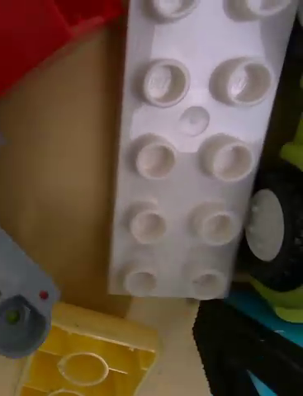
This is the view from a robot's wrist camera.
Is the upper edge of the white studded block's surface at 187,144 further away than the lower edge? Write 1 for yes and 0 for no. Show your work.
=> Normal (right, down, forward): (0.20, 0.36, -0.91)
Result: 0
